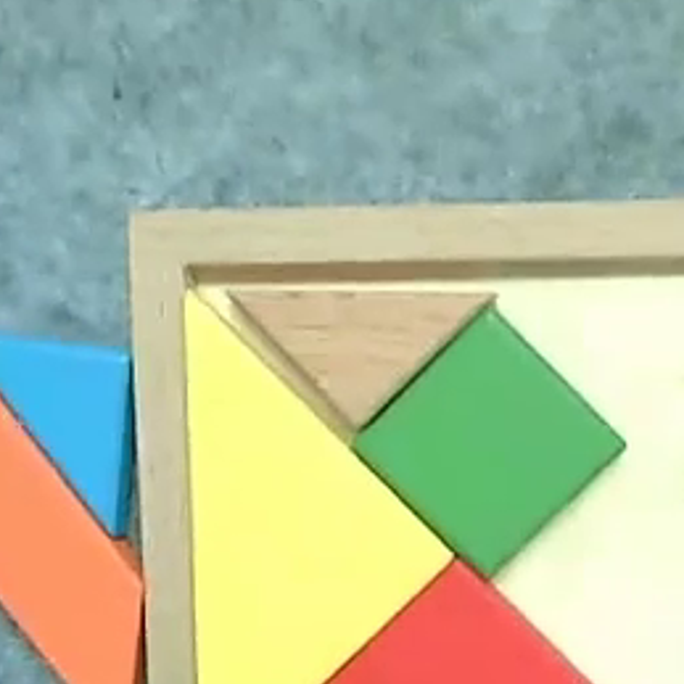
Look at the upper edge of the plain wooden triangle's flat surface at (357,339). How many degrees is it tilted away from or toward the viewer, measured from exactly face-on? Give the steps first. Normal (right, down, forward): [-0.17, 0.00, -0.99]
Result: 0 degrees
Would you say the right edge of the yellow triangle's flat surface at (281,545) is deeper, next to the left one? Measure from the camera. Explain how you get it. Normal (right, down, forward): [-0.16, 0.01, -0.99]
Result: No
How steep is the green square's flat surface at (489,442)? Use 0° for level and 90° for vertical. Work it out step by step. Normal (right, down, forward): [-0.13, 0.01, -0.99]
Up: [-0.13, -0.01, -0.99]
Result: 1 degree
